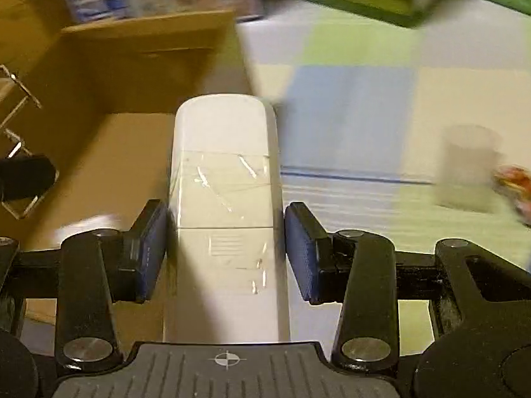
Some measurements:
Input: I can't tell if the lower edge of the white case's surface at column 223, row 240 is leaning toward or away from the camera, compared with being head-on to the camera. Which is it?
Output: Toward the camera.
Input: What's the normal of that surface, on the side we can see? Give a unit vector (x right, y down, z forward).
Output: [0.02, -0.43, -0.90]
